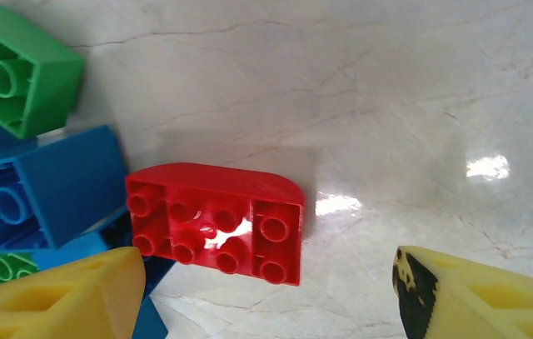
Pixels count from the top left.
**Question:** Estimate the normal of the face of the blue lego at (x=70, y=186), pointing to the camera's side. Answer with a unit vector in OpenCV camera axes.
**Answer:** x=0.93, y=-0.15, z=-0.33

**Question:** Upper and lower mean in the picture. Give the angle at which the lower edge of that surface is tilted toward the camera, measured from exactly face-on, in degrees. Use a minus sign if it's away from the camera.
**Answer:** 8

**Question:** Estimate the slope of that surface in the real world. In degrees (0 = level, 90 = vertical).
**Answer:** 89 degrees.

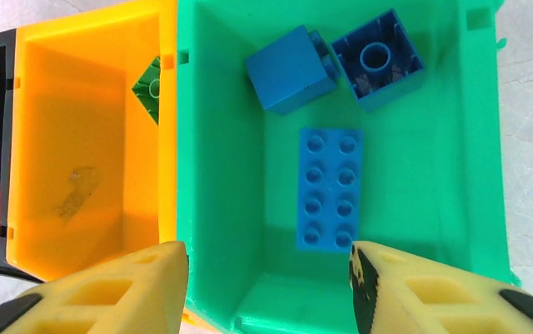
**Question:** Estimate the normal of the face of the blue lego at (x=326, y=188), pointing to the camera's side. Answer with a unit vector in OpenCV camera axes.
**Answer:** x=-0.29, y=0.03, z=-0.96

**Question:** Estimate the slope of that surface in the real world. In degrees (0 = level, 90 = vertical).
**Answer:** 6 degrees.

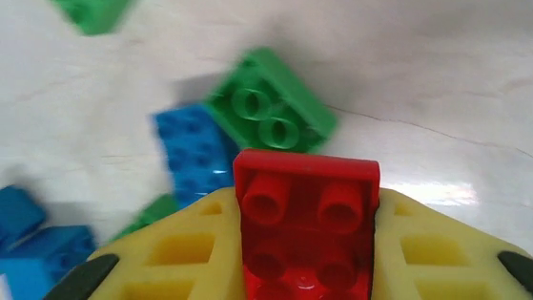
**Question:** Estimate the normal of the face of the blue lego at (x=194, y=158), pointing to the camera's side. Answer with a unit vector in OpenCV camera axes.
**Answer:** x=-0.38, y=0.39, z=-0.84

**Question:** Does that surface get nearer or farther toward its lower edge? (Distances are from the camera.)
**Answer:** Farther.

